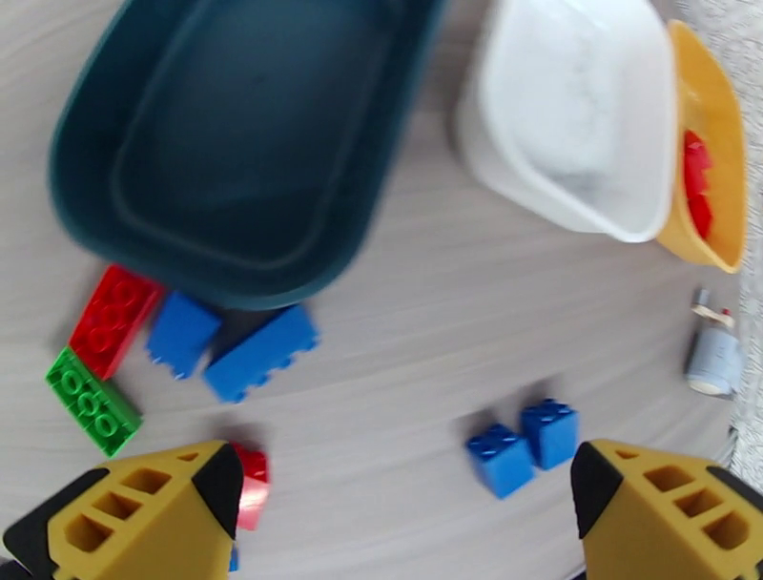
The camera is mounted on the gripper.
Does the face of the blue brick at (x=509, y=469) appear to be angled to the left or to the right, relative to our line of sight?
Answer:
To the right.
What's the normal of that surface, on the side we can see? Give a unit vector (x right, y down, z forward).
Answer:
[0.27, 0.07, -0.96]
